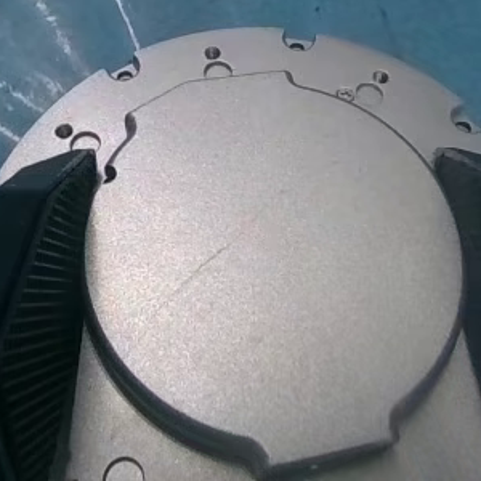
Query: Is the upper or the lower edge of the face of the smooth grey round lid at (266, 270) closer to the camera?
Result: the lower edge
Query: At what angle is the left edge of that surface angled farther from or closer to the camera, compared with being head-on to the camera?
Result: closer to the camera by 6°
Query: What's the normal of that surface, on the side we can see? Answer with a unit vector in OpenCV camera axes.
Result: [0.05, -0.44, -0.90]
